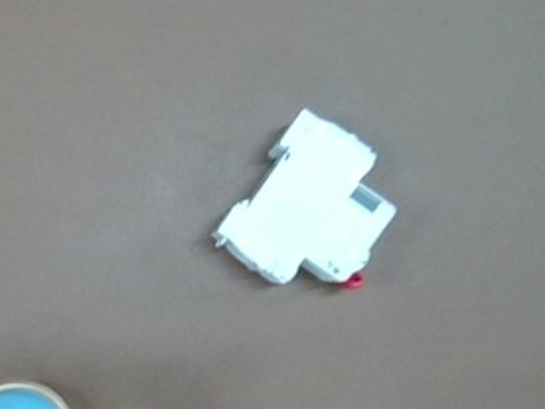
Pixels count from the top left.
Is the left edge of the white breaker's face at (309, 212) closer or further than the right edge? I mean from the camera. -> closer
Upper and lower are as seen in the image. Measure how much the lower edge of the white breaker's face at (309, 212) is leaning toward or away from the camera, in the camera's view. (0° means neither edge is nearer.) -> toward the camera by 4°
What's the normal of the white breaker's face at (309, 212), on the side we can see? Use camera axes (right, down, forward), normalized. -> (0.15, -0.08, -0.99)
